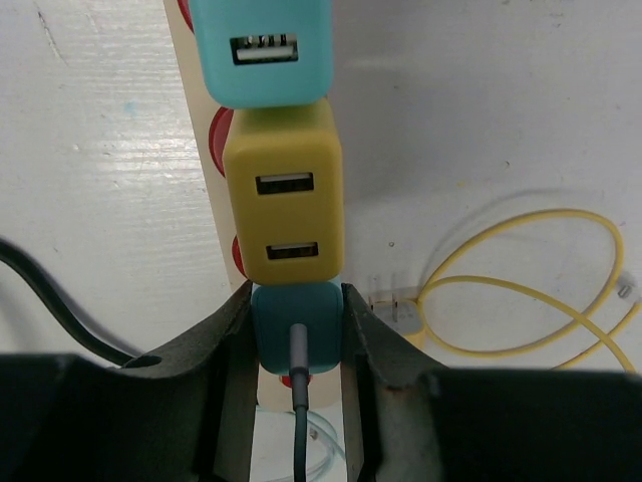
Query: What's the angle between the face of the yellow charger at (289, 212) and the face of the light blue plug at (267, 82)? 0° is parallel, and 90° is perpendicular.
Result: 2 degrees.
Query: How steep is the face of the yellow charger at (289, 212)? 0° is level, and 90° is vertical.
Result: 4 degrees.
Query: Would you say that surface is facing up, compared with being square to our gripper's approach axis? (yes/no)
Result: Yes.
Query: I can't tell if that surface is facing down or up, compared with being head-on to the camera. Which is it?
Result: Down.
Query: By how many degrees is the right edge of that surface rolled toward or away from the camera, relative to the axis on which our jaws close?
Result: 4 degrees away.
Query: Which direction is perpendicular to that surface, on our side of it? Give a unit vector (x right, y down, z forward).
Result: (0.06, 0.62, -0.78)
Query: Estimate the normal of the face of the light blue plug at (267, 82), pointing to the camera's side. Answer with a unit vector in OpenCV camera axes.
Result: (0.03, 0.60, -0.80)
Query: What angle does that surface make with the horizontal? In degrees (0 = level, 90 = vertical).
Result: 4 degrees.
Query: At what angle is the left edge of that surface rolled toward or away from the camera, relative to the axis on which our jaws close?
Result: 2 degrees toward.
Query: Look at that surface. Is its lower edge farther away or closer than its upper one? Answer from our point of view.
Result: Farther away.
